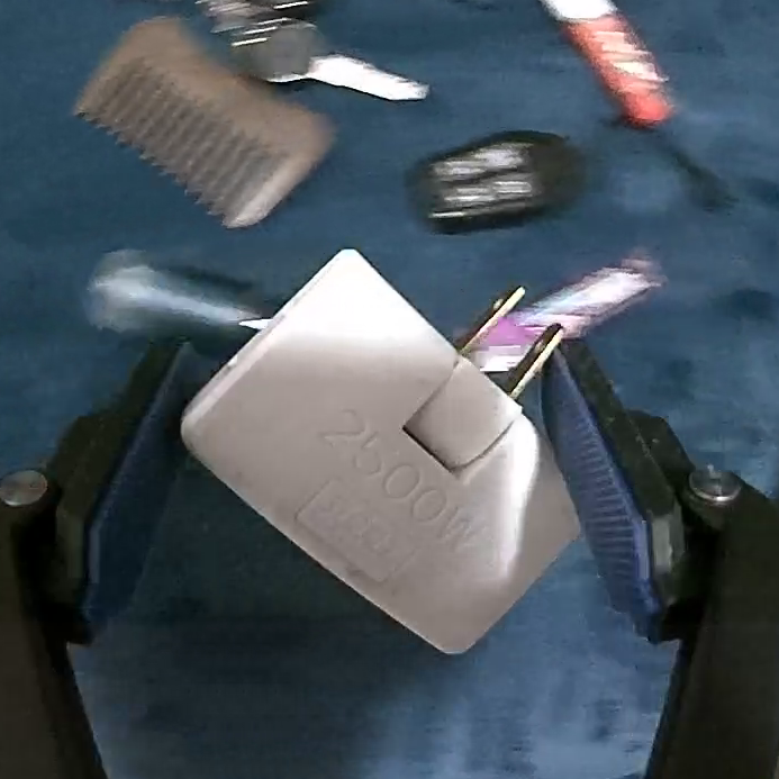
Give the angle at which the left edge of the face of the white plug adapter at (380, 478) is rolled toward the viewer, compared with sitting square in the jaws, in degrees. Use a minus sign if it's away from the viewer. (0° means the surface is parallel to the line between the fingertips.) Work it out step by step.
Normal (right, down, forward): [0.18, 0.10, -0.98]
Line between the fingertips: [1.00, 0.00, 0.03]
Result: 8

